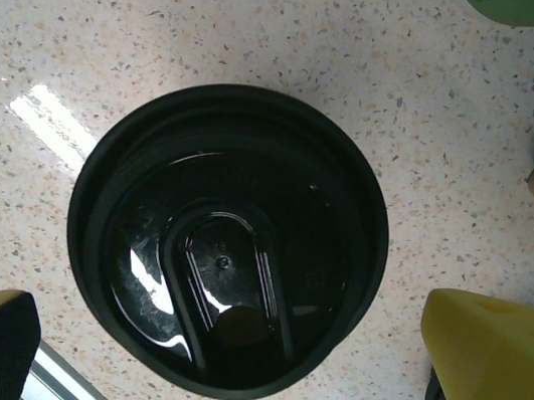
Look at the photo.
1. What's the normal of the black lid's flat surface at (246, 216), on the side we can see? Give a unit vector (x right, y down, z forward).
(0.07, 0.34, -0.94)
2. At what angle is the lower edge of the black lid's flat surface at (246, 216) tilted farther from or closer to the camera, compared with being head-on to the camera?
22° farther from the camera
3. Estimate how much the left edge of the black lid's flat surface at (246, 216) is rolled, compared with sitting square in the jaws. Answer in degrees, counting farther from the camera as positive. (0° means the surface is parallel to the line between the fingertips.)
2
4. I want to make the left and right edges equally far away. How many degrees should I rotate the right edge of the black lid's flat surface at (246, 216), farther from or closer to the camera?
turn it 1° closer to the camera
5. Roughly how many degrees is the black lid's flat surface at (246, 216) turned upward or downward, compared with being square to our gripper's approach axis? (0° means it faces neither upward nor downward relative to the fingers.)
12° upward
